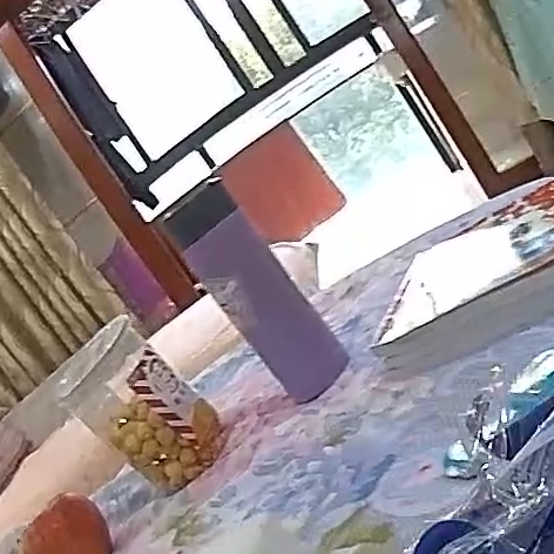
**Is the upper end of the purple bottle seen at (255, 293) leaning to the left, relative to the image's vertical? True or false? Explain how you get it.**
Ends: upper (184, 197); lower (328, 387)
Result: true

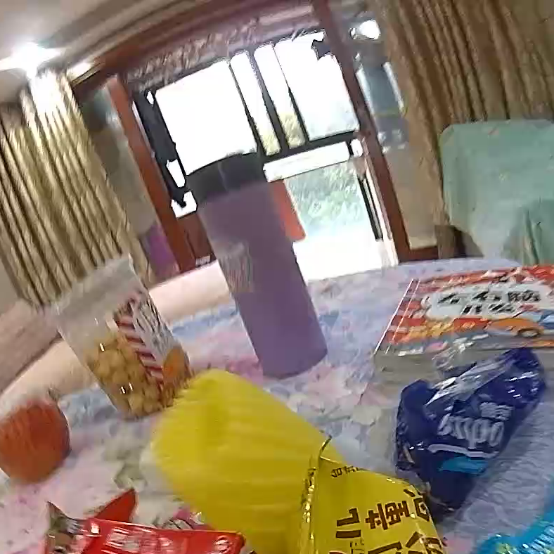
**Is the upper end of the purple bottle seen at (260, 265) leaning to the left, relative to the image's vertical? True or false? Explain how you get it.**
Ends: upper (221, 159); lower (298, 372)
Result: true

